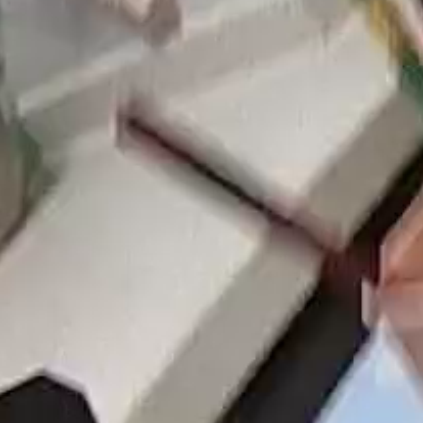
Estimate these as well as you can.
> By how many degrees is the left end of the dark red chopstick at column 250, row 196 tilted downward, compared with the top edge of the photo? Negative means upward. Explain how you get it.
Ends: left column 121, row 107; right column 381, row 285
Result: -34
